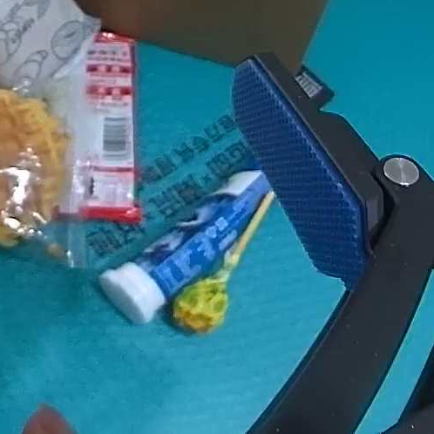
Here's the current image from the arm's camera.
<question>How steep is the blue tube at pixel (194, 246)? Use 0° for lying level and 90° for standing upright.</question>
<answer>0 degrees.</answer>
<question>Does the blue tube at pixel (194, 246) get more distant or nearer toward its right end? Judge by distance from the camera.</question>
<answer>More distant.</answer>
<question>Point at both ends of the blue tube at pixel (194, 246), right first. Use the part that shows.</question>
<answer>(264, 173) and (119, 312)</answer>
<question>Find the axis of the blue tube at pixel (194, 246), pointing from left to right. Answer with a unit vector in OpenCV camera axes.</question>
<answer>(0.62, -0.66, 0.44)</answer>
